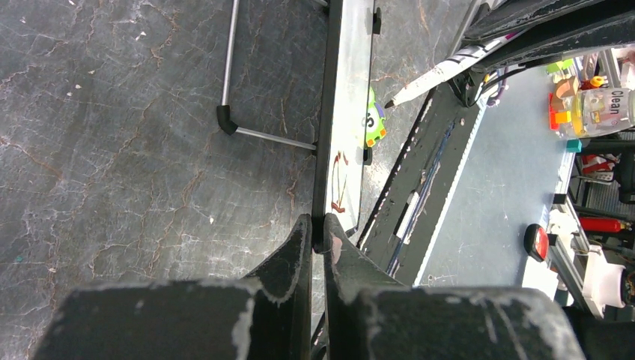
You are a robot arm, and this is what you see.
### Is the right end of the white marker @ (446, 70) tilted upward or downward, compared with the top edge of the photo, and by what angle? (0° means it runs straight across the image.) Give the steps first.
Ends: right (521, 27); left (384, 106)
Result: 30° up

